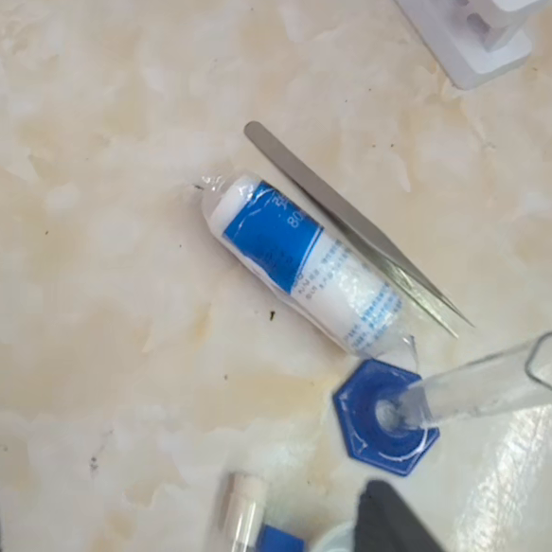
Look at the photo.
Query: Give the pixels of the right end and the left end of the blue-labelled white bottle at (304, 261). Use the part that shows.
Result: (408, 350) and (210, 181)
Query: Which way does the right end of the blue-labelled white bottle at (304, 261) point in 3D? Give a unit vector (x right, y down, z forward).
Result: (0.78, 0.63, -0.05)
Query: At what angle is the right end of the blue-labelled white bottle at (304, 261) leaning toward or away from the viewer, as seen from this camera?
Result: toward by 2 deg
